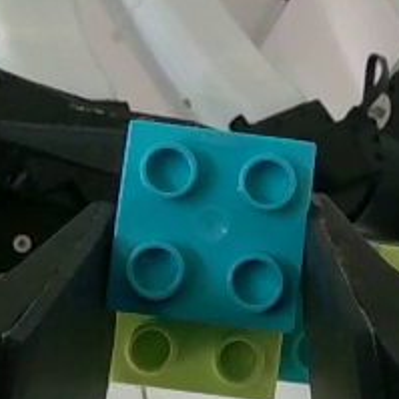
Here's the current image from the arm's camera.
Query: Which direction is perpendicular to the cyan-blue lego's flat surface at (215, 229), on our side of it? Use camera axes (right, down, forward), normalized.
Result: x=0.02, y=-0.08, z=-1.00
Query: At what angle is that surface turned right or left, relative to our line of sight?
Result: 2° right.
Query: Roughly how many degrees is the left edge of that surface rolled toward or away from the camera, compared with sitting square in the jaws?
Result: 5° toward.
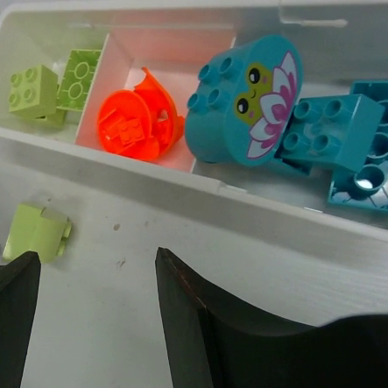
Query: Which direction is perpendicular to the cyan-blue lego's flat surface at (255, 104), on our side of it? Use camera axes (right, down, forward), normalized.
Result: x=0.57, y=0.12, z=-0.81
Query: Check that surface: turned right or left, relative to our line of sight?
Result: Right.
